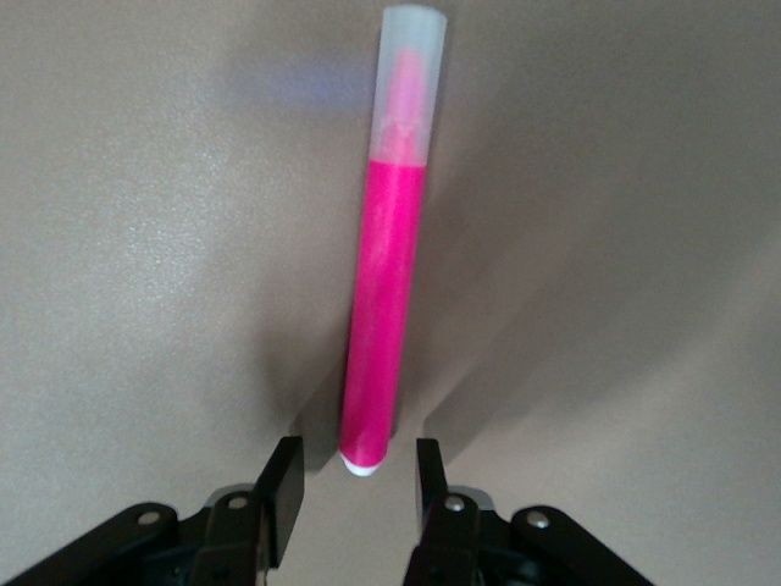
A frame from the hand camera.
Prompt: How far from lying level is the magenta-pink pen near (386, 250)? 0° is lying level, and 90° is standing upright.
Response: 1°

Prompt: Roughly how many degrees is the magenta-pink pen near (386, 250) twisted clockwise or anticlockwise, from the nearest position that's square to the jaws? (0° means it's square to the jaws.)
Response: 8° clockwise

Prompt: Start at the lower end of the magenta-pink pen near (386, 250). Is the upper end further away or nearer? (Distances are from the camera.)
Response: nearer

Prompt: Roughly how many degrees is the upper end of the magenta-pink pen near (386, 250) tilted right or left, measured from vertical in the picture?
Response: 7° right

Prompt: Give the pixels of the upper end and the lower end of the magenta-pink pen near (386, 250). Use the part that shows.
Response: (415, 5) and (358, 475)

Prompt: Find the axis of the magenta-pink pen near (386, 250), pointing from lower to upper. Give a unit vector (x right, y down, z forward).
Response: x=0.12, y=-0.95, z=-0.30

